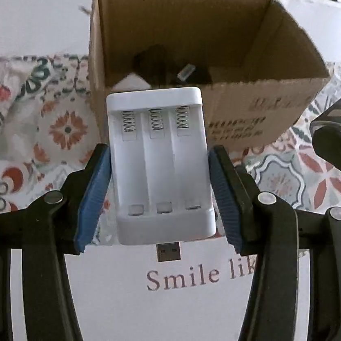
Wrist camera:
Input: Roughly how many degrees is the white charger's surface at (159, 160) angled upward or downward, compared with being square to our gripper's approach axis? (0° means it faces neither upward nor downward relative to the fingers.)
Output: 41 degrees upward.
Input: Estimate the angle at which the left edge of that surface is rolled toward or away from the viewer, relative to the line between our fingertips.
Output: 3 degrees toward the viewer.
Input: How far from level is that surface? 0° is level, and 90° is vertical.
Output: 13 degrees.
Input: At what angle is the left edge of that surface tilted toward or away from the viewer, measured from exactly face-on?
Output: 4 degrees toward the viewer.
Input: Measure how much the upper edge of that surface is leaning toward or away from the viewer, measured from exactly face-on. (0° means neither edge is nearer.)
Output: 9 degrees away from the viewer.
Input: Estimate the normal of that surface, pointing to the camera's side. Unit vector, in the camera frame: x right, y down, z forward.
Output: x=0.11, y=-0.11, z=-0.99
